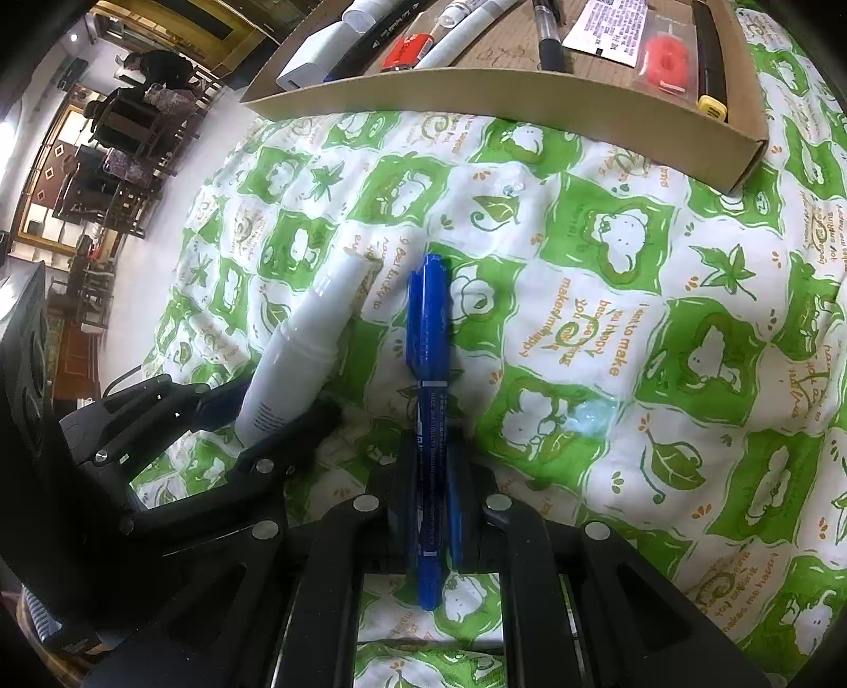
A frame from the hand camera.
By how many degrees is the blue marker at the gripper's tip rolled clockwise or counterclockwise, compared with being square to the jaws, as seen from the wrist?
1 deg counterclockwise
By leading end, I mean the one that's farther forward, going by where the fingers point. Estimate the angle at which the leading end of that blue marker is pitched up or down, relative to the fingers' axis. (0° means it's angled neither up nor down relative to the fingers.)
67 deg up
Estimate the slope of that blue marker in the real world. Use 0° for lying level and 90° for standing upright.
3 deg
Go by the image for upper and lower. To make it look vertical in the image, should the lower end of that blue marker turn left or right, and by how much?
turn it 1 deg left
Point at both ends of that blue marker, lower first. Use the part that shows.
(431, 609) and (428, 254)
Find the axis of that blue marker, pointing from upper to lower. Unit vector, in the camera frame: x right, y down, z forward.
(0.01, 0.98, -0.19)
